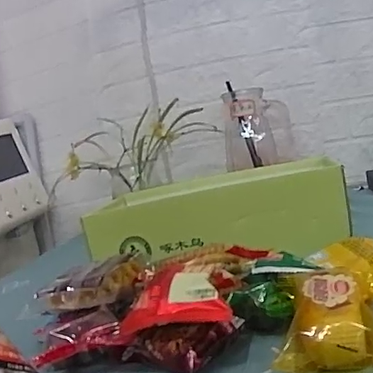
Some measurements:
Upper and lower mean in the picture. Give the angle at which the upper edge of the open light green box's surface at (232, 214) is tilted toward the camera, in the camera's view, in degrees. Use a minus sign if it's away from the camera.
10
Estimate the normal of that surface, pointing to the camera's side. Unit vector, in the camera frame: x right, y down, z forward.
[-0.17, 0.12, -0.98]
